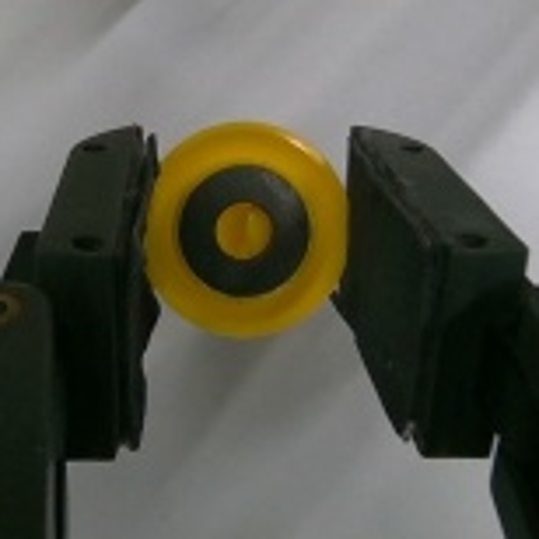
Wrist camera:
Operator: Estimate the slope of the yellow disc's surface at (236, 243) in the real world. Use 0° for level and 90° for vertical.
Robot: 31 degrees
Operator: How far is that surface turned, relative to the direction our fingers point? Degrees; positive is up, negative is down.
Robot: 4
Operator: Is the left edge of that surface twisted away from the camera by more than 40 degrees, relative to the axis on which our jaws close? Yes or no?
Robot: no
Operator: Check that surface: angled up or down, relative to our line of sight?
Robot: down
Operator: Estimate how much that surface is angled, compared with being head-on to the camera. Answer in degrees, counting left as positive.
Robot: 13
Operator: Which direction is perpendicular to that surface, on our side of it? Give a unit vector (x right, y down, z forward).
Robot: x=-0.17, y=0.31, z=-0.93
